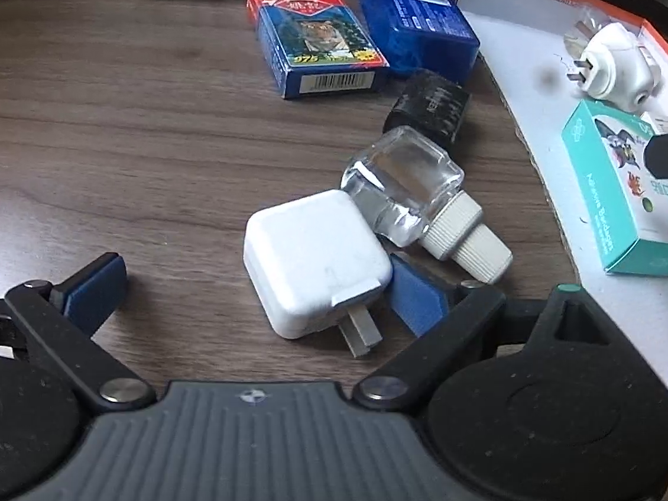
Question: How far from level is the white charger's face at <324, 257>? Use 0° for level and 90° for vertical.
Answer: 3 deg.

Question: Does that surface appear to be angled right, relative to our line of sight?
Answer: Yes.

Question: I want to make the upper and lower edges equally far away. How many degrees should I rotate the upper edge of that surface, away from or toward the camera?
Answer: Turn it toward the camera by 27 deg.

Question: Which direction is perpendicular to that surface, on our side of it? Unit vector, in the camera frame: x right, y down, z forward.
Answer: (0.18, -0.46, -0.87)

